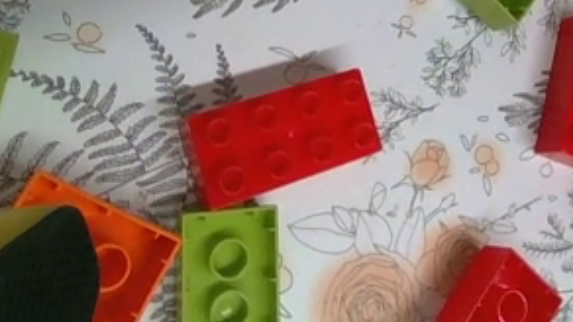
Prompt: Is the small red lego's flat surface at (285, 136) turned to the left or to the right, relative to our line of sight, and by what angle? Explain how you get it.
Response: Normal (right, down, forward): (0.30, 0.00, -0.95)
Result: 17 degrees to the right.

